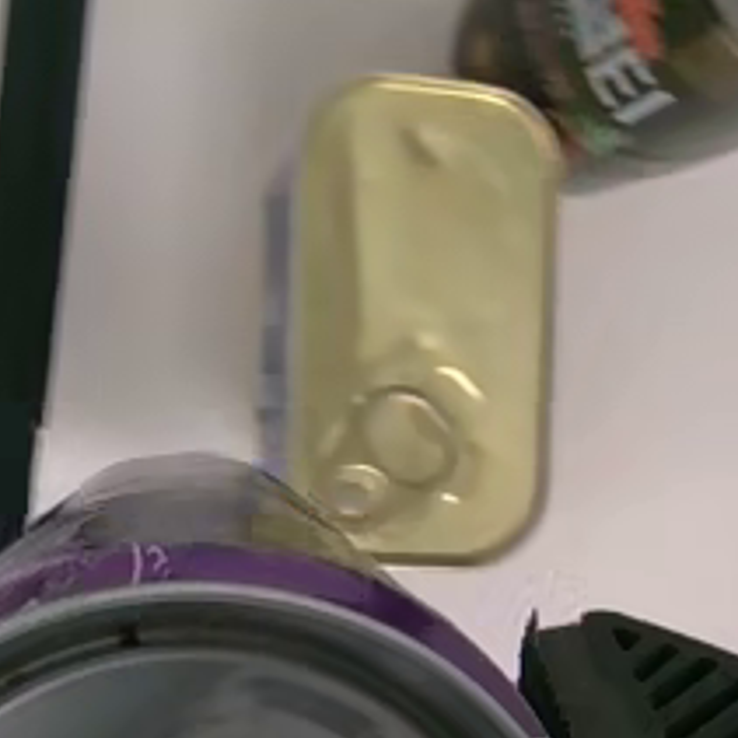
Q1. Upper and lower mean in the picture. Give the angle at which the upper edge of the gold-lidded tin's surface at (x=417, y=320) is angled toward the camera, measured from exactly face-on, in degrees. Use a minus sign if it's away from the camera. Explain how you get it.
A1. Normal (right, down, forward): x=0.23, y=-0.07, z=-0.97
Result: -6

